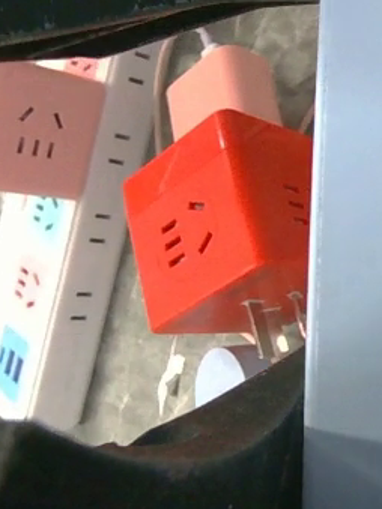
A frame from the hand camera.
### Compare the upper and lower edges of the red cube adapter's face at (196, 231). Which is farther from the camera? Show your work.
Normal (right, down, forward): (-0.77, -0.09, -0.63)
Result: Upper.

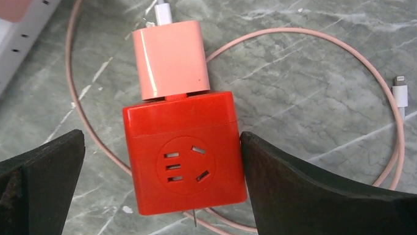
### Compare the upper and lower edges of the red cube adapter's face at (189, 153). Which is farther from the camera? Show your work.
Normal (right, down, forward): (0.11, 0.12, -0.99)
Result: Lower.

